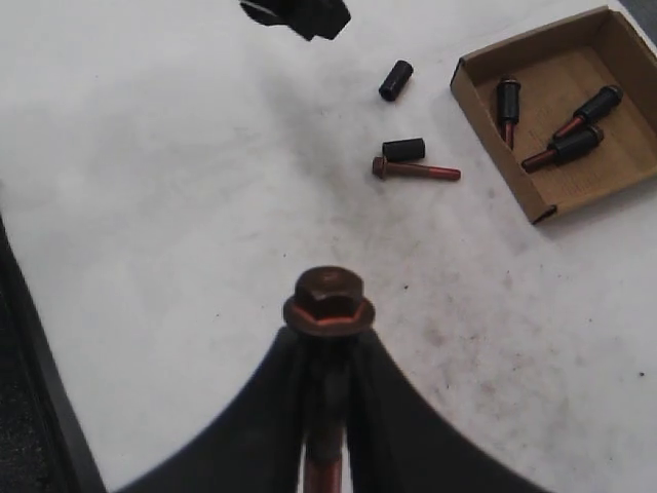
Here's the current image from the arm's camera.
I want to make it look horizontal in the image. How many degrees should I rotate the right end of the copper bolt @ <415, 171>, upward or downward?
Turn it up by 5°.
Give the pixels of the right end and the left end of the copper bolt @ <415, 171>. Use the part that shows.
<460, 174> and <372, 167>
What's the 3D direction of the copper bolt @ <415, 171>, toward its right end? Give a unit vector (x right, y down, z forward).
x=1.00, y=0.08, z=0.05
